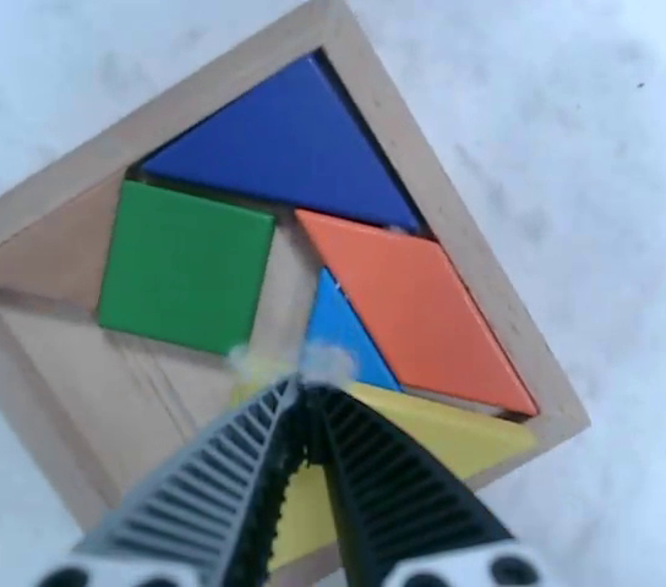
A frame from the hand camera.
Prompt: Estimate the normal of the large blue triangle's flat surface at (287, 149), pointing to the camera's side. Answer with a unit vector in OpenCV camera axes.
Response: [0.00, 0.15, -0.99]

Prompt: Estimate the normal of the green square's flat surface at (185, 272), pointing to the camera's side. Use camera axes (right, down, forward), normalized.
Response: [-0.03, 0.20, -0.98]

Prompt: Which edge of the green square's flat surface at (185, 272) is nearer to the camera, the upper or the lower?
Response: Upper.

